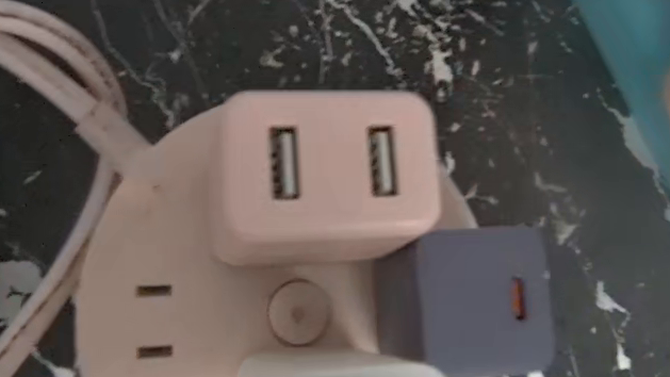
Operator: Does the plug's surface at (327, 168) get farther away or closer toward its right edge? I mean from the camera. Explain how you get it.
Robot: Normal (right, down, forward): x=0.19, y=-0.21, z=-0.96
Result: Farther away.
